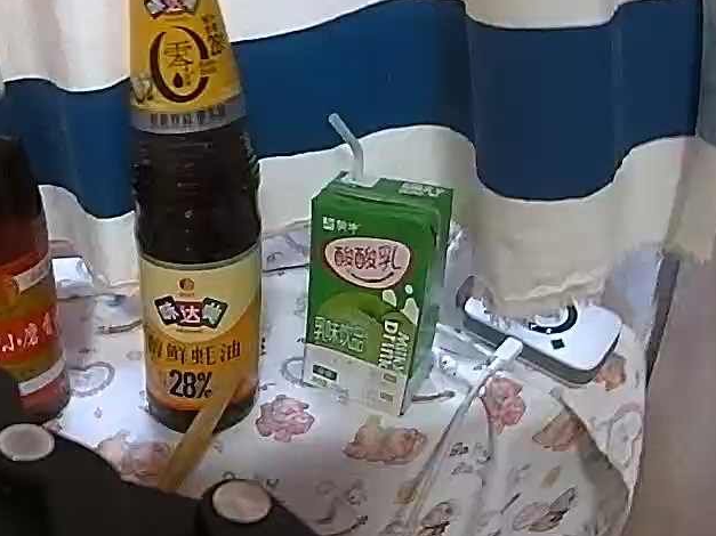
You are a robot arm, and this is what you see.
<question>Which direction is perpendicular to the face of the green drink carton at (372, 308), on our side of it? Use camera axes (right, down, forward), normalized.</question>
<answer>[-0.41, 0.41, -0.82]</answer>
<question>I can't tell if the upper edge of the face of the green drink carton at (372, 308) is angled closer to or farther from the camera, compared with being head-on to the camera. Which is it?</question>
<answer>closer to the camera</answer>
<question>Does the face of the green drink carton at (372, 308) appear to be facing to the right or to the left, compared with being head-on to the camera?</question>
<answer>to the left</answer>
